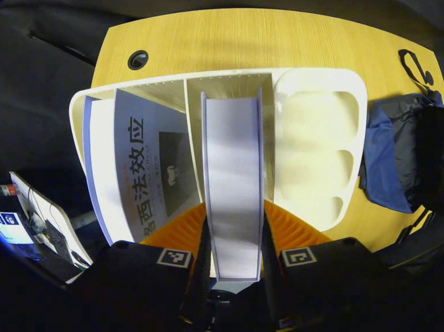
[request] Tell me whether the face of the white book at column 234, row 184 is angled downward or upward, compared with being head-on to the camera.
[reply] Down.
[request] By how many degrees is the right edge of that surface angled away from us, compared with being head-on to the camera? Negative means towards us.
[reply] -1
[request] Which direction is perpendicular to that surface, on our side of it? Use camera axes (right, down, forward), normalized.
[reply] [-0.08, 0.15, -0.99]
